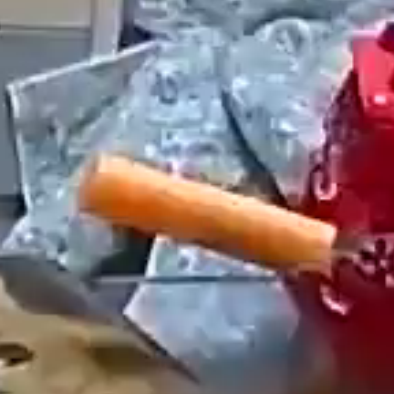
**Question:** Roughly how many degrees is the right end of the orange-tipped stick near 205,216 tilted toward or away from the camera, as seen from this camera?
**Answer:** 10° away

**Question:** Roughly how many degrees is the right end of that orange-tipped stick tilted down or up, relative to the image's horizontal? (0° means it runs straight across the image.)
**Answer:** 16° down

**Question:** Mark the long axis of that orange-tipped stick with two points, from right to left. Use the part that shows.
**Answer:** 332,254 and 77,179

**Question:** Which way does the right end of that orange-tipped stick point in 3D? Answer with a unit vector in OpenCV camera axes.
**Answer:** (0.95, 0.26, 0.17)

